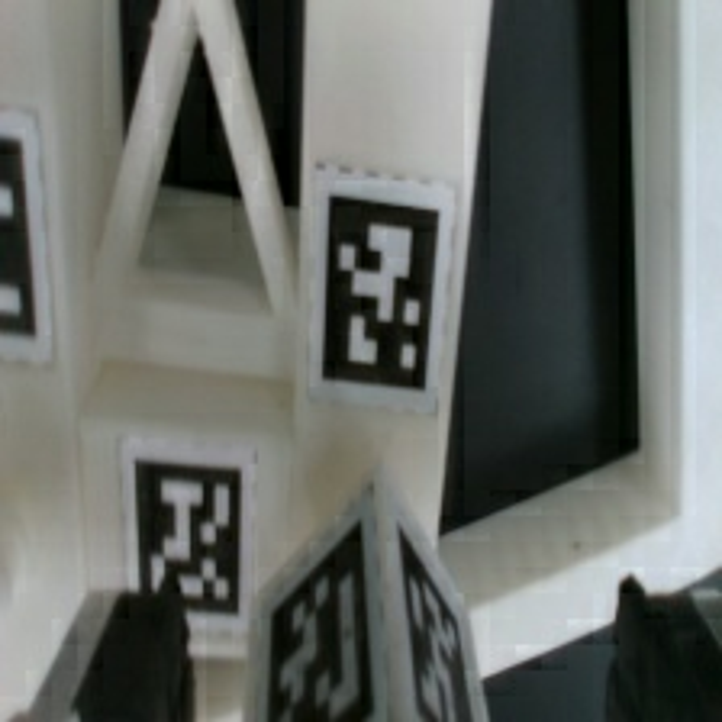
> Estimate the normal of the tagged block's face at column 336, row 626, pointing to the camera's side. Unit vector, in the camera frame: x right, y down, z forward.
x=-0.57, y=-0.63, z=-0.52
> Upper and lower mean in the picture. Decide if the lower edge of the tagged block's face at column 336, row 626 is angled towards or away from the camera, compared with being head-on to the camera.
Towards.
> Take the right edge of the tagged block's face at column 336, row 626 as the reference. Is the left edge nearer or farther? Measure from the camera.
Farther.
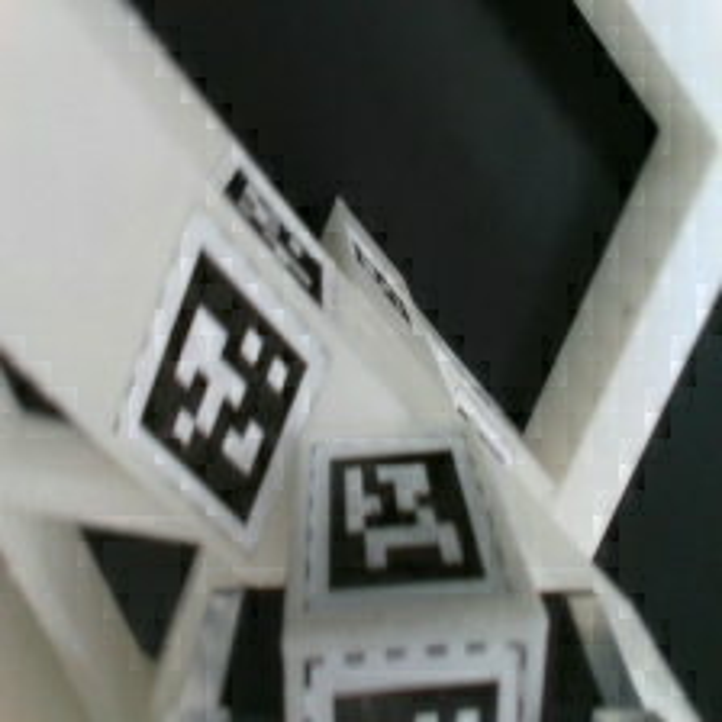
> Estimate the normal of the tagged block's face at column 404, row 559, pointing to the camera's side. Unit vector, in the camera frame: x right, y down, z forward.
x=-0.01, y=-0.92, z=-0.38
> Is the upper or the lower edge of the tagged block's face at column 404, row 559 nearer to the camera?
Lower.
